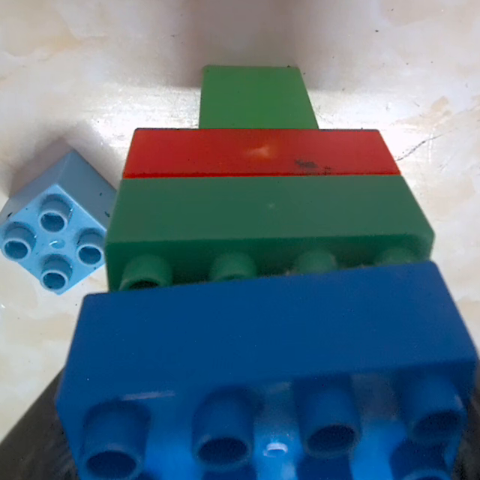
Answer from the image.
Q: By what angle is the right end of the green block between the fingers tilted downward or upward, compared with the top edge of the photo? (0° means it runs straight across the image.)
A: 5 degrees up
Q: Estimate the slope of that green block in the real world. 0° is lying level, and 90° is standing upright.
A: 3 degrees
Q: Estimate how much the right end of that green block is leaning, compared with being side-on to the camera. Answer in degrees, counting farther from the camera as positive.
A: 7
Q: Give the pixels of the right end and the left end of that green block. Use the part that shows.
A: (430,213) and (106,241)
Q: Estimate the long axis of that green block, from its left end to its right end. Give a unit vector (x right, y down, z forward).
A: (1.00, -0.07, 0.06)
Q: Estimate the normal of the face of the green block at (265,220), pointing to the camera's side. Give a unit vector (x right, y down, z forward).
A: (0.00, -0.75, -0.67)
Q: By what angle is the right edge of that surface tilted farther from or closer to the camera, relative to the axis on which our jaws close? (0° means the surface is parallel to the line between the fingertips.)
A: 2 degrees farther
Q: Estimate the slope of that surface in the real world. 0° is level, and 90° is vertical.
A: 88 degrees
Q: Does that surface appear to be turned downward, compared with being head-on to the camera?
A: no
